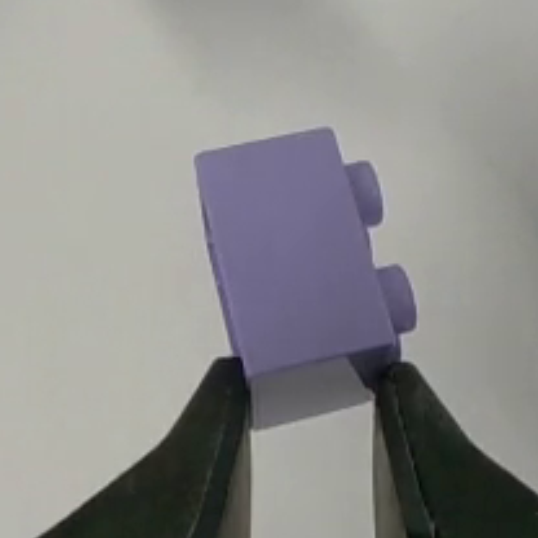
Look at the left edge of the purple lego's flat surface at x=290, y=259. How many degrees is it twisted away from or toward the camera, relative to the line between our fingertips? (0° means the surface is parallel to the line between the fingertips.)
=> toward by 4 deg
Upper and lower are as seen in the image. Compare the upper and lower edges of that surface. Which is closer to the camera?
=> lower
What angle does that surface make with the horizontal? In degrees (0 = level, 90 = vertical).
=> 41 deg
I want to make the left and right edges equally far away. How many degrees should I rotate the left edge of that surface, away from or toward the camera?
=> turn it away from the camera by 2 deg
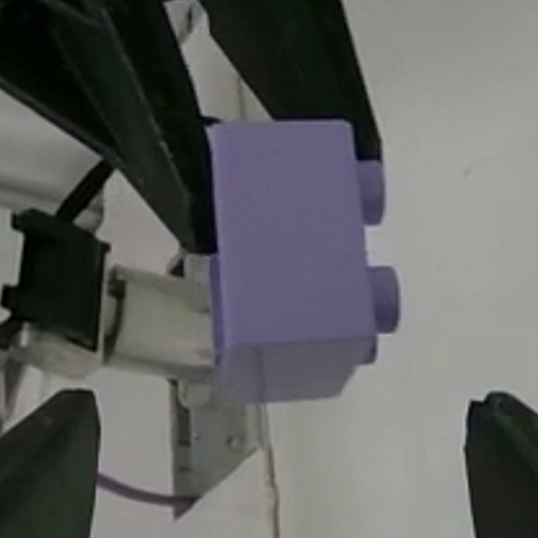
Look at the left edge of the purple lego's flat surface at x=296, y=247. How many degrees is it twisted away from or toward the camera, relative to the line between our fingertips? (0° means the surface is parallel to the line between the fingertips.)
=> toward by 6 deg
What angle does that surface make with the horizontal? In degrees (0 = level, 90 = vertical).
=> 66 deg
